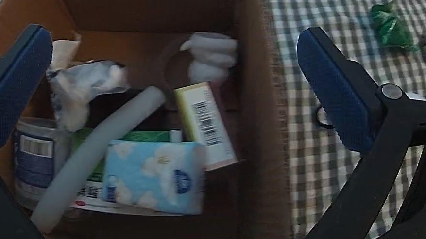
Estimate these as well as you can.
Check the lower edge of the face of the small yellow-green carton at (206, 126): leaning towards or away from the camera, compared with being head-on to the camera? towards
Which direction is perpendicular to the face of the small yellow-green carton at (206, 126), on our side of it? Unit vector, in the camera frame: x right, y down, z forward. [0.09, -0.35, -0.93]
